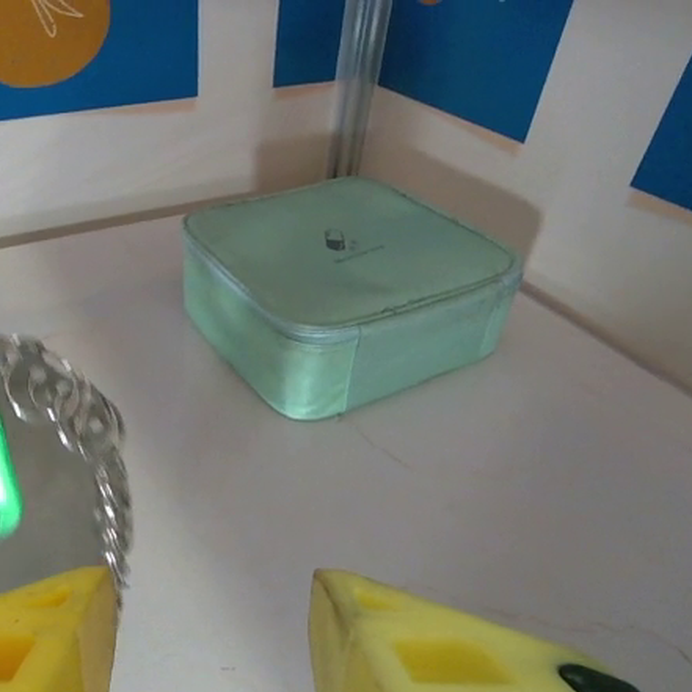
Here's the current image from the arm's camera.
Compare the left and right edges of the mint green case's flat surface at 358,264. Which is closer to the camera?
Left.

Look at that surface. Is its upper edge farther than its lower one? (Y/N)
Y

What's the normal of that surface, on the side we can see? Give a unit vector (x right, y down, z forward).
[0.17, -0.79, -0.58]

